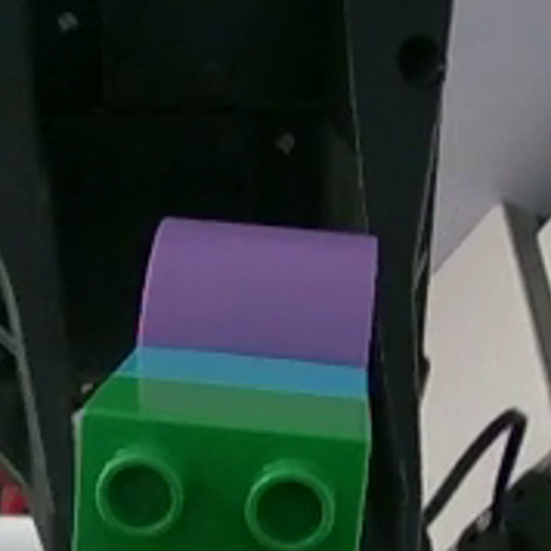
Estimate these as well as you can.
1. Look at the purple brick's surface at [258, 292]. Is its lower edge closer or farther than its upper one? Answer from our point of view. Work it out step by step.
Normal (right, down, forward): [0.02, -0.49, -0.87]
Result: Closer.
